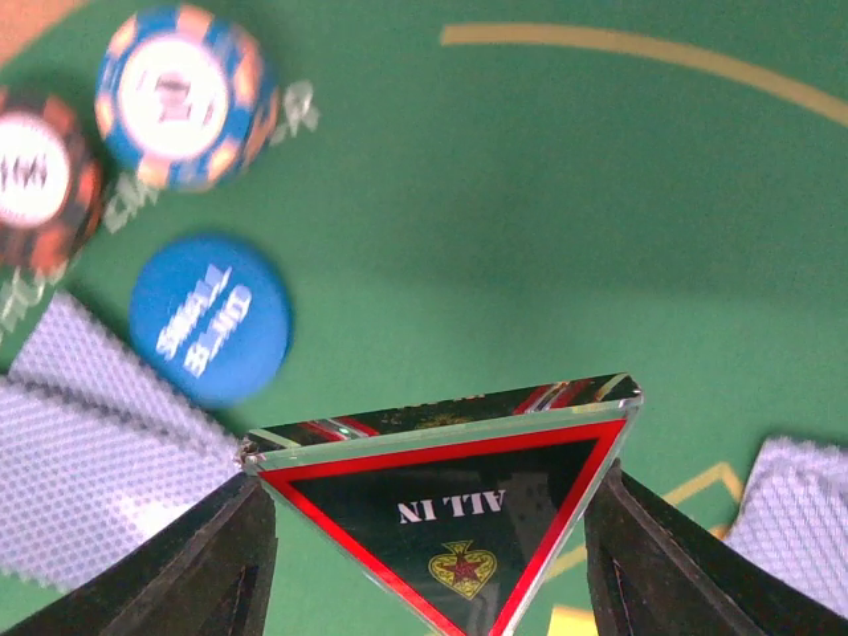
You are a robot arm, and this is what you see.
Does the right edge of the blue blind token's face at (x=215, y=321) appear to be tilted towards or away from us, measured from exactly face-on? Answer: Towards
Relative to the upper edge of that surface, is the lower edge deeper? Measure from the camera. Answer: Yes
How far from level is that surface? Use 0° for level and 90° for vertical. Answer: 1°
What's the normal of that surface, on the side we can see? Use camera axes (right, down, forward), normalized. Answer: (-0.08, 0.18, -0.98)
